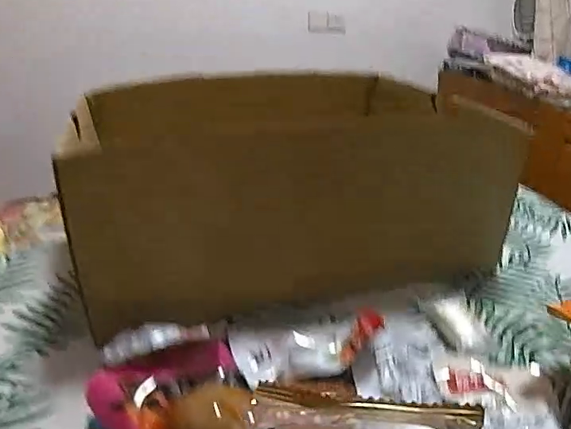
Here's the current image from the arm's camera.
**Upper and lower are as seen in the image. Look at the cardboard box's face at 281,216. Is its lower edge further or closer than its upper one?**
Further.

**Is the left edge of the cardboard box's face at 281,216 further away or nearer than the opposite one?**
Nearer.

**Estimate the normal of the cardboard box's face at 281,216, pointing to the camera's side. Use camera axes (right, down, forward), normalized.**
(0.32, 0.42, -0.85)

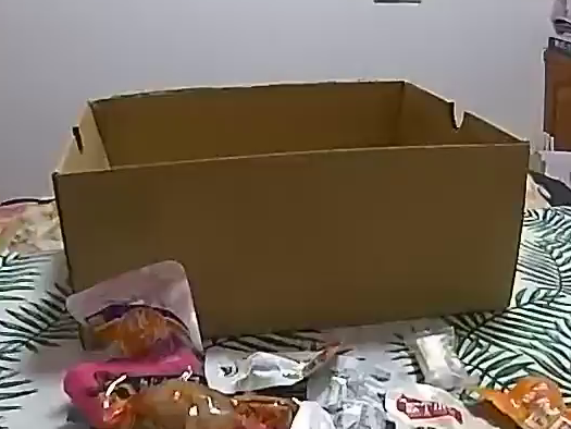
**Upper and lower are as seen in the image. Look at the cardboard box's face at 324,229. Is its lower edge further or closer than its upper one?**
Further.

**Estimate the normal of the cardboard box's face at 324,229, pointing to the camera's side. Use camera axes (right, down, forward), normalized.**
(0.20, 0.38, -0.90)

